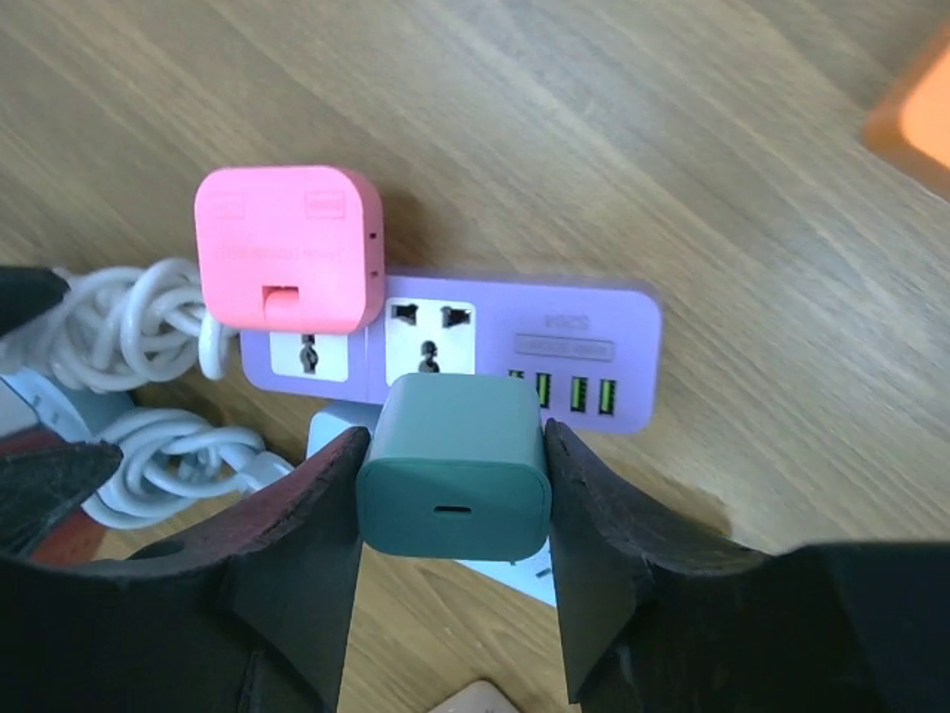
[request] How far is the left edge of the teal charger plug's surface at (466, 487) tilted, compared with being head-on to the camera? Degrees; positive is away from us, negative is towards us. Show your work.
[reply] Normal (right, down, forward): (-0.02, 0.34, -0.94)
Result: 2
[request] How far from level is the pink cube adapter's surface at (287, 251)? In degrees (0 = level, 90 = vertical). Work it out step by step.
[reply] Normal (right, down, forward): (-0.27, 0.23, -0.94)
Up: (-0.30, 0.26, -0.92)
Result: 3°
